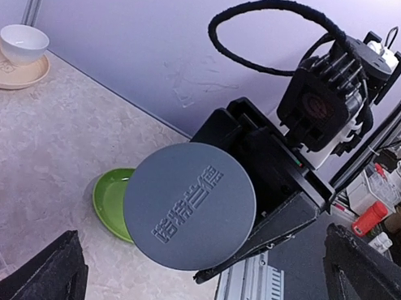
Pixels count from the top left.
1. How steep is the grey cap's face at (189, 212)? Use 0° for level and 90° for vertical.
45°
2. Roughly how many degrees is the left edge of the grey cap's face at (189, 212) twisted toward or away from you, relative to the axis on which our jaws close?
0°
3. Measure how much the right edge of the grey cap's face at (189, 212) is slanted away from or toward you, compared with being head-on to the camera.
toward by 3°
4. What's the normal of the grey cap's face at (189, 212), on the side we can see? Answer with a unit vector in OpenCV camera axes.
(-0.02, -0.28, -0.96)
